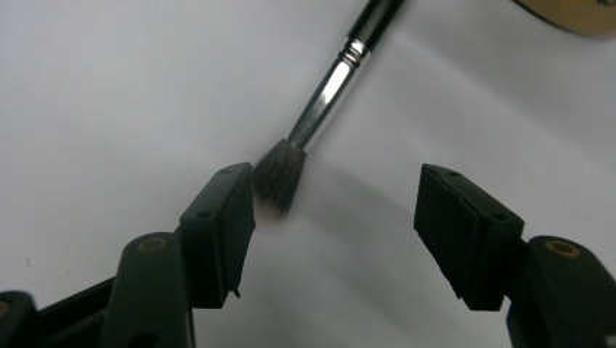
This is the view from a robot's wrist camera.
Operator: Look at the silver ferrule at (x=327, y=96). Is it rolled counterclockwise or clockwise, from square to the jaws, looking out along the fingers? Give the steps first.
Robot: Ends: upper (x=362, y=44); lower (x=294, y=144)
Axis, lower to upper (right, down, forward): x=0.57, y=-0.81, z=-0.12
Fingers: x=-0.01, y=-0.31, z=0.95
Result: Clockwise.
